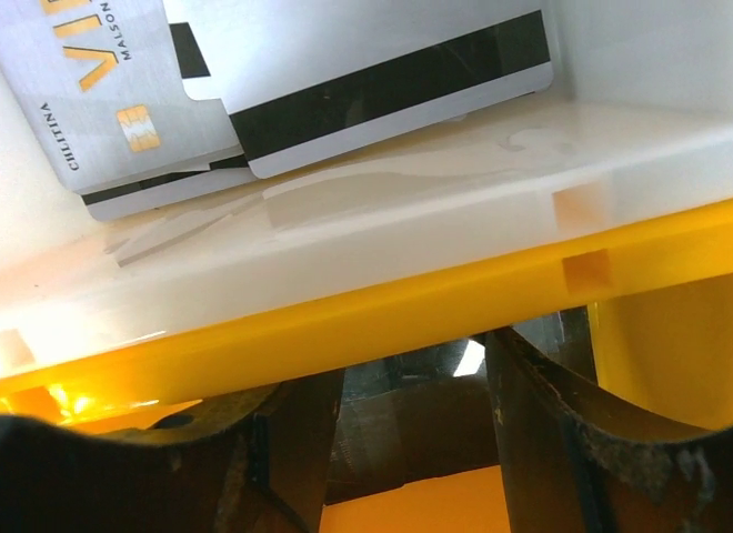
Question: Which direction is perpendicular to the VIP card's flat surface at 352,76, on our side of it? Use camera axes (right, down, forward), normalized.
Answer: (-0.05, 0.31, -0.95)

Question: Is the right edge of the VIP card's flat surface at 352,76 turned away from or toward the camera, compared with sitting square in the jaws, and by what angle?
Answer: away by 3°

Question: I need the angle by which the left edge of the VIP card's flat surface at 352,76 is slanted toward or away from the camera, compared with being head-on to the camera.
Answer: away by 5°

